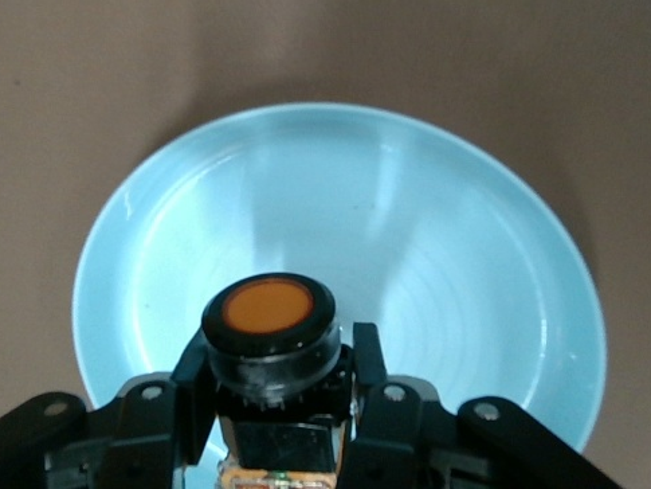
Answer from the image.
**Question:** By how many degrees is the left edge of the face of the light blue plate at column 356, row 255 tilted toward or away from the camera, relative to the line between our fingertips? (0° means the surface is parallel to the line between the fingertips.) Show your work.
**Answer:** Normal (right, down, forward): (-0.12, 0.44, -0.89)
Line between the fingertips: (1.00, -0.02, 0.01)
Result: away from the camera by 8 degrees

